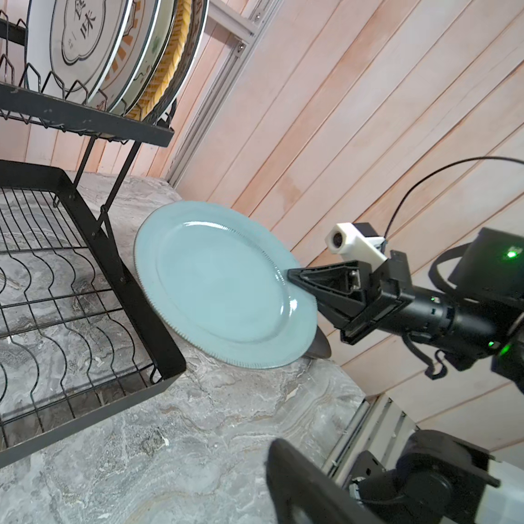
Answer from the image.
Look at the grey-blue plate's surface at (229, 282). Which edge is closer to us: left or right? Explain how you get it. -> Normal (right, down, forward): (0.51, -0.61, -0.61)
Result: left
